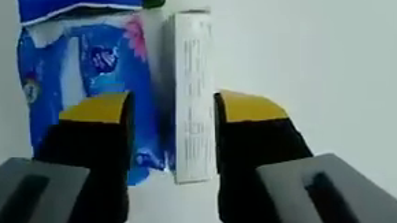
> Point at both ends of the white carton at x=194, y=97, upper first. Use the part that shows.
x=191, y=12 and x=194, y=182
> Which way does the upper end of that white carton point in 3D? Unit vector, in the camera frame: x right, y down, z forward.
x=-0.02, y=-0.97, z=-0.24
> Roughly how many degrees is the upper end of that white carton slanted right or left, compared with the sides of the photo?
1° left
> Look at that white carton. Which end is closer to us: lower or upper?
Upper
